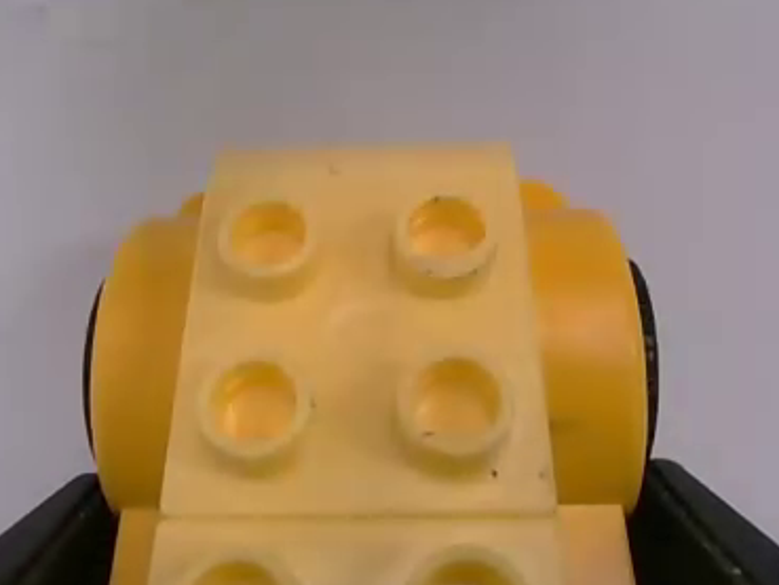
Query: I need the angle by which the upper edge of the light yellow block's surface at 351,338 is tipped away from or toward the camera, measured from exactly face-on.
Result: away by 24 degrees
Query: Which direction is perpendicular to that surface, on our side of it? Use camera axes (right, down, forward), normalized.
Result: [0.02, -0.46, -0.89]
